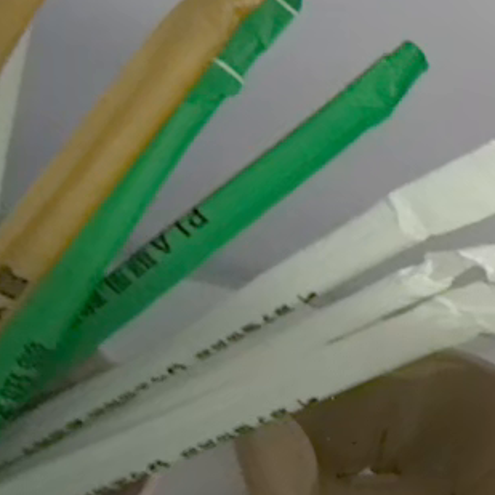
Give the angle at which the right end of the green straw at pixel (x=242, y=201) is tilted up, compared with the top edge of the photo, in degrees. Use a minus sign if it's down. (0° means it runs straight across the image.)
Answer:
39
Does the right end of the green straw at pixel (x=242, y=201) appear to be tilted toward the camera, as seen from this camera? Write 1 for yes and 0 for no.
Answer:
1
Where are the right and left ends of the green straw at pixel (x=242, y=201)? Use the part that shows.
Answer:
(x=424, y=54) and (x=31, y=370)
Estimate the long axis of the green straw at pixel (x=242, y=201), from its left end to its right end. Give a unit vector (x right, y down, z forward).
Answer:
(0.66, -0.63, -0.41)
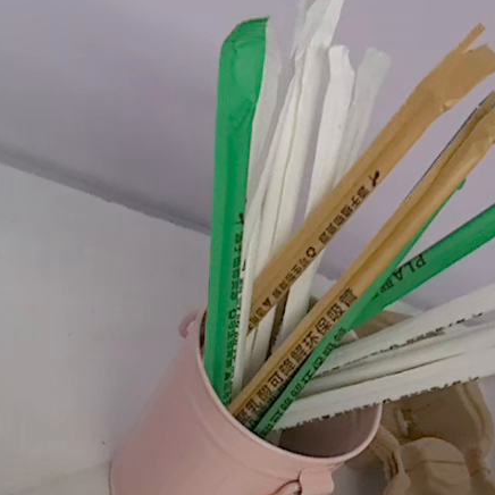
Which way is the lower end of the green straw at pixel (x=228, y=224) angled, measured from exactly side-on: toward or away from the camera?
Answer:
Away
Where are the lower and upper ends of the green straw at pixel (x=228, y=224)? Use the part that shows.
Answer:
(x=216, y=400) and (x=242, y=17)
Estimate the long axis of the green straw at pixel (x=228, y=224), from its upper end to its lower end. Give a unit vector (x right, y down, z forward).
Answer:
(-0.07, 0.83, 0.55)
